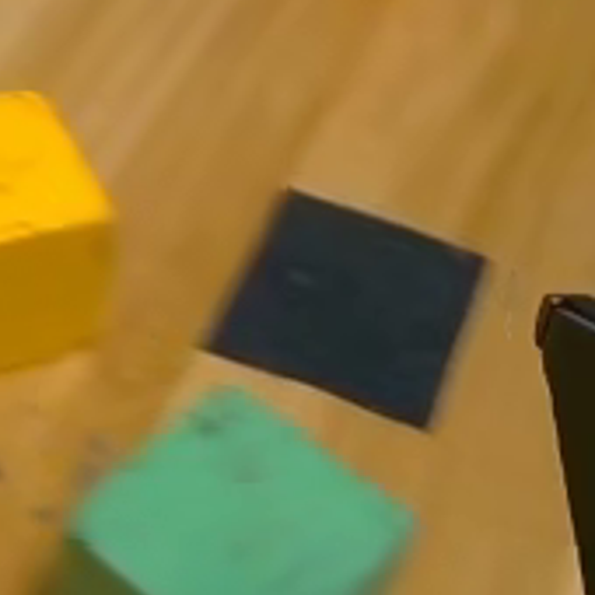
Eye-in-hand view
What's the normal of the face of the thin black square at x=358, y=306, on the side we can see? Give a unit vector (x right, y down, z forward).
[0.15, -0.68, -0.72]
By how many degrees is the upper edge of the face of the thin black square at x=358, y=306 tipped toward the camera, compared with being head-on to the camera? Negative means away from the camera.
-43
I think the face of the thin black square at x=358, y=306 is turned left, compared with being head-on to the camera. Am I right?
Nope.
